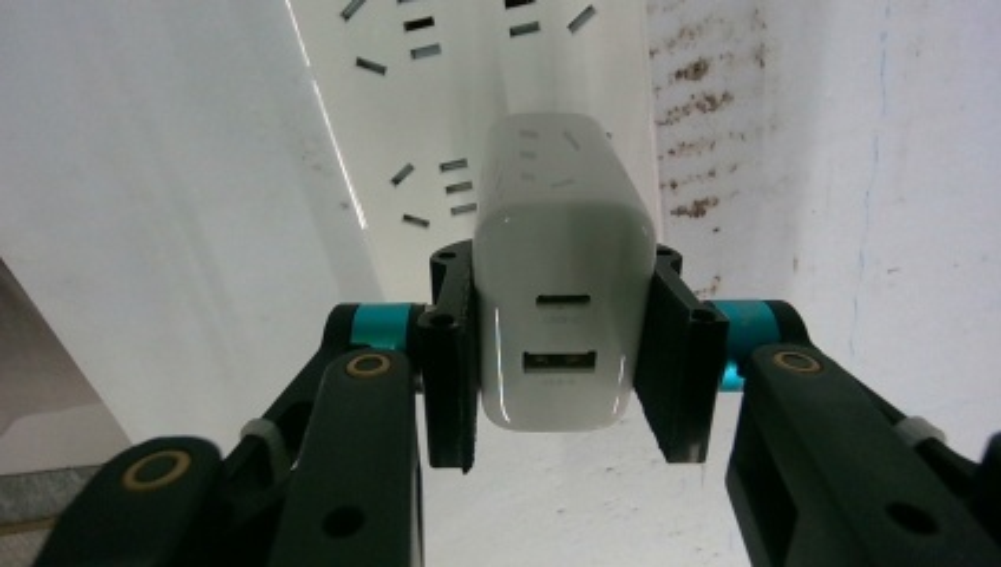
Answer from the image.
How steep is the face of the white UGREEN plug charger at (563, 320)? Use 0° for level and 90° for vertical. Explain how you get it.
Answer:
Normal (right, down, forward): [0.03, 0.41, -0.91]
Up: [0.04, 0.43, -0.90]
Result: 2°
